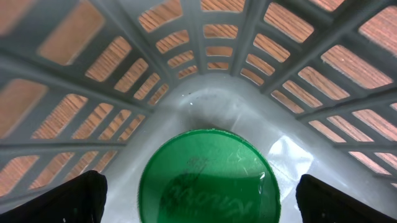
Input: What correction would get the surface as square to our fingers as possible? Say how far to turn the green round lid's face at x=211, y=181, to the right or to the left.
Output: turn it 5 deg to the right
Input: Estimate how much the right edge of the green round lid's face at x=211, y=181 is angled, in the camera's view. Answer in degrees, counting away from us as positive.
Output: -1
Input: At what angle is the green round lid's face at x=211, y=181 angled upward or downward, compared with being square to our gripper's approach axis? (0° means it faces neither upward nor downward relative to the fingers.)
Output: 32 deg upward
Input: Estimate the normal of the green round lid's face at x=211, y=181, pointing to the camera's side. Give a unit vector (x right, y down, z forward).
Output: x=-0.08, y=-0.10, z=-0.99
